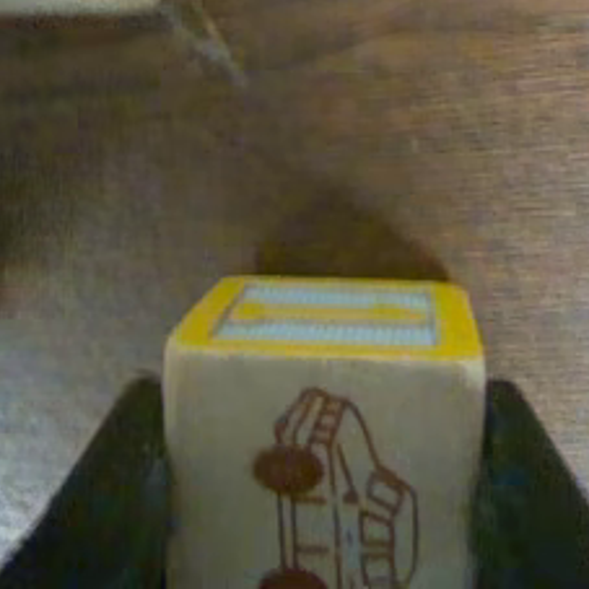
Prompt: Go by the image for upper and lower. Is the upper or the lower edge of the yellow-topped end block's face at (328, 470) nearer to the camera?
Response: Upper.

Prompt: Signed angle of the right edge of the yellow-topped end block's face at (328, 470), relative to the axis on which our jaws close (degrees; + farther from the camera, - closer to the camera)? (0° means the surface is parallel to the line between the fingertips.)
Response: -4

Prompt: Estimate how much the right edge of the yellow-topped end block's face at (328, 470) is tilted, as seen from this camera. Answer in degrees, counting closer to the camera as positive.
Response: 4

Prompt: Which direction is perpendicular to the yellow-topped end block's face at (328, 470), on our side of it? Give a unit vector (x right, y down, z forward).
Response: [-0.10, 0.22, -0.97]

